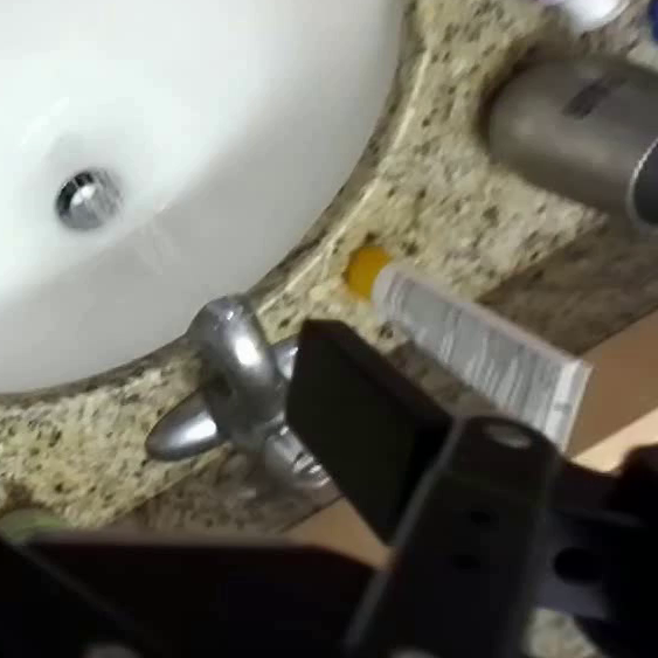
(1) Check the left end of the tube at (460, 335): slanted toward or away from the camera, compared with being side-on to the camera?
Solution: away
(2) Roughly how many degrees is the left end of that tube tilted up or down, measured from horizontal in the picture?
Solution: up by 34 degrees
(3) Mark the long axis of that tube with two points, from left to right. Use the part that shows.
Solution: (347, 260) and (590, 422)
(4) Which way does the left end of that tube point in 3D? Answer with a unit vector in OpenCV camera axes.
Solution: [-0.52, -0.47, 0.71]
